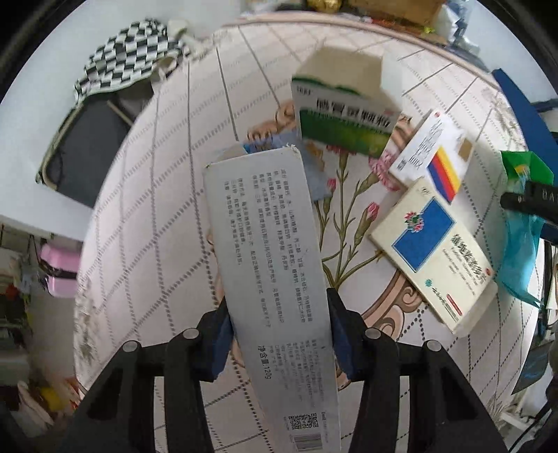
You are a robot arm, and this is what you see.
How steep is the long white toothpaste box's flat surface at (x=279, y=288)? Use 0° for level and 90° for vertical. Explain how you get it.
Normal (right, down, forward): (-0.04, -0.05, -1.00)
Up: (-0.16, -0.25, -0.96)
Result: 14°.
